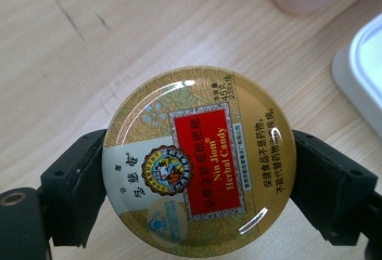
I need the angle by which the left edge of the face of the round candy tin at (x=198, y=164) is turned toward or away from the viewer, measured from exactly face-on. 6 degrees toward
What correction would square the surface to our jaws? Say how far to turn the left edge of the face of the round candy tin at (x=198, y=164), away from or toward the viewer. Turn it 1 degree toward the viewer
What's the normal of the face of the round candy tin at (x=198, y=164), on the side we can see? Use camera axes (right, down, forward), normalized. [0.07, 0.04, -1.00]
